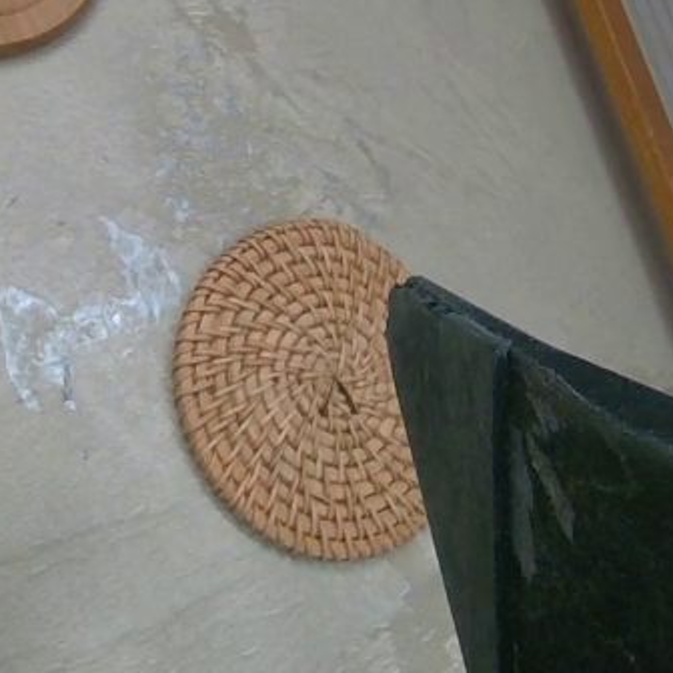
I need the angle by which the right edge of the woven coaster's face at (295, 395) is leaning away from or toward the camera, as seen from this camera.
30 degrees away.
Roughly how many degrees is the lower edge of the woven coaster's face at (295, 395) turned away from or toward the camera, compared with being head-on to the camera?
7 degrees toward.
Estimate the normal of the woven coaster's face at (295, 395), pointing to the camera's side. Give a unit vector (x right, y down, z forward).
x=0.53, y=-0.16, z=-0.83
